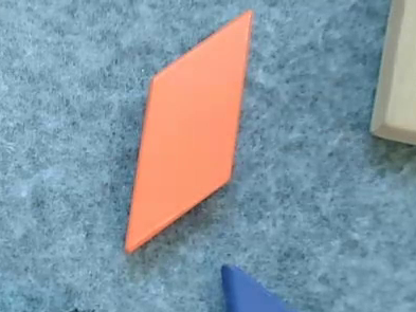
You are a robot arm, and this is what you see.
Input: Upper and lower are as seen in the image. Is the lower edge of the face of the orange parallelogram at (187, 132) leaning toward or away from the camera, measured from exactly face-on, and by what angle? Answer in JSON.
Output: {"direction": "toward", "degrees": 19}
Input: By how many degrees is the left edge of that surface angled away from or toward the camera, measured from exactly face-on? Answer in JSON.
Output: {"direction": "toward", "degrees": 8}
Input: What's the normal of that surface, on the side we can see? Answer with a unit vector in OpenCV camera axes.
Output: x=0.18, y=-0.27, z=-0.95
